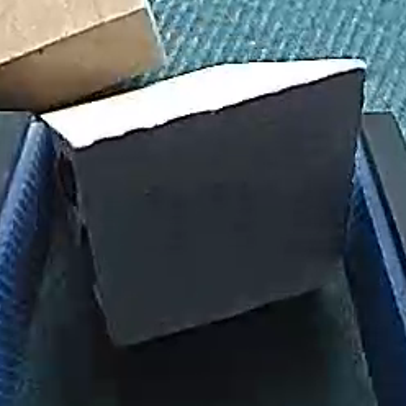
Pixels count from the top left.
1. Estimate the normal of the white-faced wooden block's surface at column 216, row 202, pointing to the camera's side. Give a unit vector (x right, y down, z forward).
[0.25, 0.71, -0.66]
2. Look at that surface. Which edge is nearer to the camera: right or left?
left
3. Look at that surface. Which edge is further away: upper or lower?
lower
